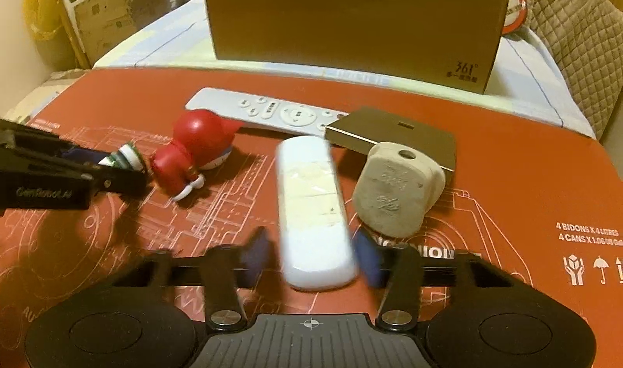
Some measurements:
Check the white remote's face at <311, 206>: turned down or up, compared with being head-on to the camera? up
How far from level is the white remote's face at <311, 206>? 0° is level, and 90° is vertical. 2 degrees
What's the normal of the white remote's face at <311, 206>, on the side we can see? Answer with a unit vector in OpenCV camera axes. x=-0.05, y=-0.63, z=-0.77
